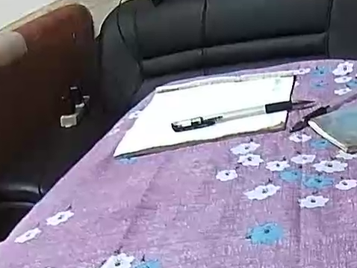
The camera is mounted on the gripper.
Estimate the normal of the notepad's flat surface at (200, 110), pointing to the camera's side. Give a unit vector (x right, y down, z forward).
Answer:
(-0.23, -0.88, -0.41)
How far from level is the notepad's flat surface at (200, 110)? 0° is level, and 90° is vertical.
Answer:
3°
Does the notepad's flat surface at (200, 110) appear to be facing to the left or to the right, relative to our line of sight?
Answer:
To the left
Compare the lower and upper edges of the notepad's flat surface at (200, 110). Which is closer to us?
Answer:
The lower edge
